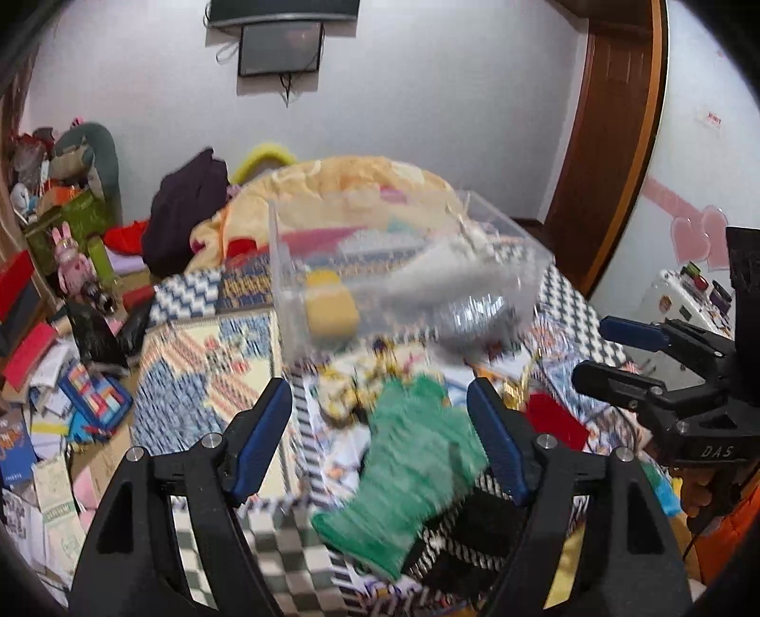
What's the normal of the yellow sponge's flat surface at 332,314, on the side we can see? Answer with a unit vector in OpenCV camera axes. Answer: x=0.35, y=0.72, z=-0.60
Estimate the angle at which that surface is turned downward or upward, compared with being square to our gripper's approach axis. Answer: down by 34°
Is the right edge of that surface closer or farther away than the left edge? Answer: farther away
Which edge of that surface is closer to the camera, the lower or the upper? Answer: upper
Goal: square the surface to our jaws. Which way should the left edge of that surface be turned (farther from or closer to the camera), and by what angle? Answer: turn it farther from the camera by 20°
